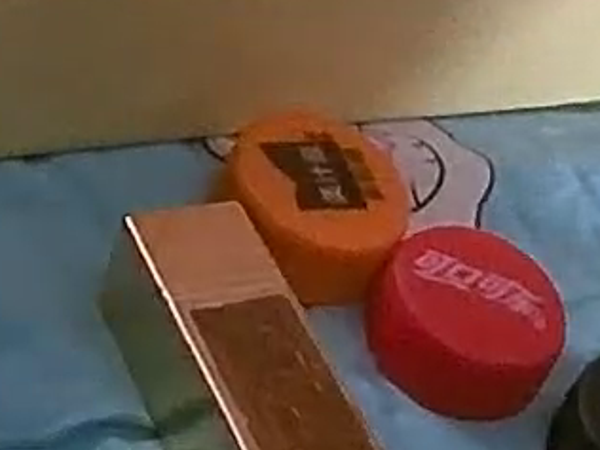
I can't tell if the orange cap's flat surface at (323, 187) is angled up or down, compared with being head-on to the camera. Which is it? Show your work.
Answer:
Normal (right, down, forward): (0.34, -0.64, -0.69)
Result: up
